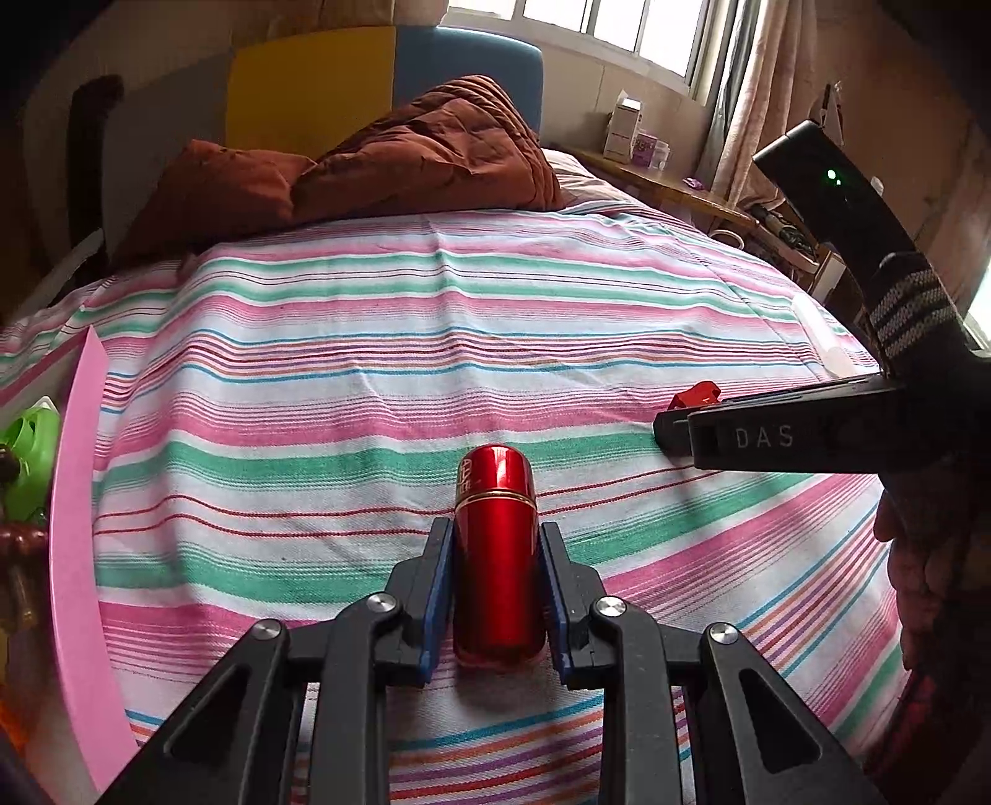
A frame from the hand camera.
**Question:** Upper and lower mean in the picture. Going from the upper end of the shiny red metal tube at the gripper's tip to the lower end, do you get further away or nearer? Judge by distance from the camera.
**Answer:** nearer

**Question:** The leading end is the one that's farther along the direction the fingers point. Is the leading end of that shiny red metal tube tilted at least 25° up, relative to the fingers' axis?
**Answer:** yes

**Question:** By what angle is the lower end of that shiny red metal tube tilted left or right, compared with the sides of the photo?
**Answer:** right by 2°

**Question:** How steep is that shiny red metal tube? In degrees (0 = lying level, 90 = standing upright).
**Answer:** 4°

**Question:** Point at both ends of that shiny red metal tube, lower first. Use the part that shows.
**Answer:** 500,667 and 494,444

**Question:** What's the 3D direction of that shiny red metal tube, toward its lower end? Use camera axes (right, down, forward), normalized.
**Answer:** x=0.02, y=0.74, z=-0.67

